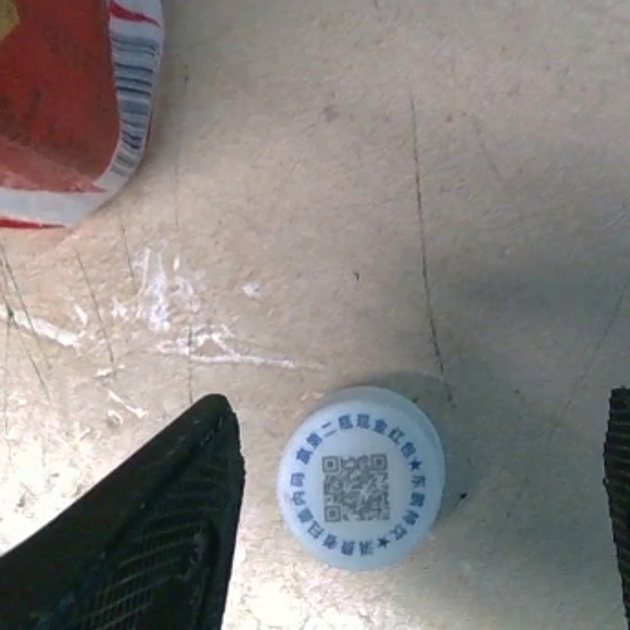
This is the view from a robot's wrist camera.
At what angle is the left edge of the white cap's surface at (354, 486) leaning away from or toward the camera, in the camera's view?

6° away

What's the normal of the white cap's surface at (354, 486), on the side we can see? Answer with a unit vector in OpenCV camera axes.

x=-0.16, y=-0.11, z=-0.98

